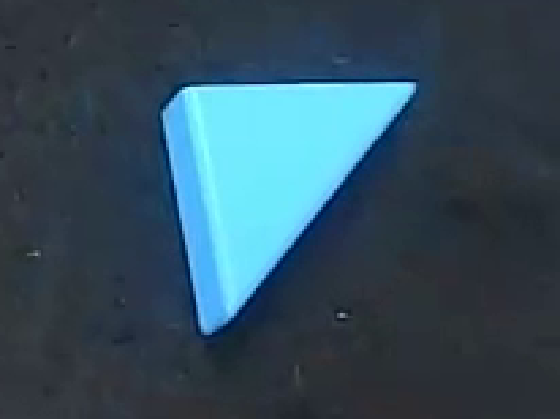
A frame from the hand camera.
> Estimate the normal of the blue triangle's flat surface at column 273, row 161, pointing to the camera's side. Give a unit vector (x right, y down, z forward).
(0.40, -0.38, -0.83)
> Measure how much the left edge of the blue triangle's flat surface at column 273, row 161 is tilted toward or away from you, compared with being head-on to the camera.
25 deg toward
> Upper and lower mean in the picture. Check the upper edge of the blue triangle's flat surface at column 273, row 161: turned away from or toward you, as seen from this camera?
Away
